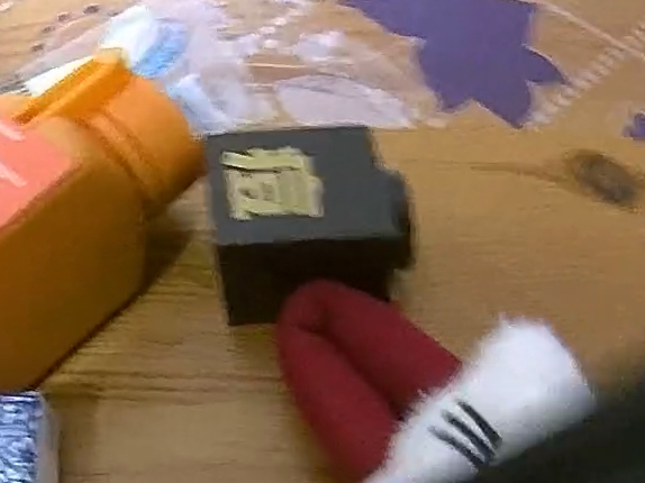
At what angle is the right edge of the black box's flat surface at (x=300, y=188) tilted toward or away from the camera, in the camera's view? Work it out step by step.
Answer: Normal (right, down, forward): (0.02, -0.61, -0.79)
Result: 0°
